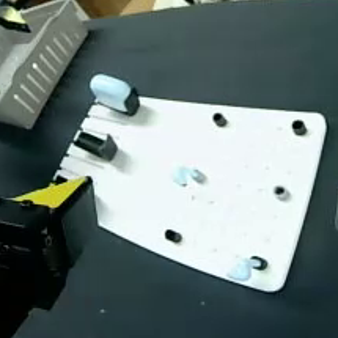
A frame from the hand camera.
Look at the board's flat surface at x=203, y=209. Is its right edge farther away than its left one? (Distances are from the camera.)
No
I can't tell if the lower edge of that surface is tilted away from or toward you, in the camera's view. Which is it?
Toward me
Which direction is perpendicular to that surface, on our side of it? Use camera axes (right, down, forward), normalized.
x=-0.50, y=-0.39, z=-0.77
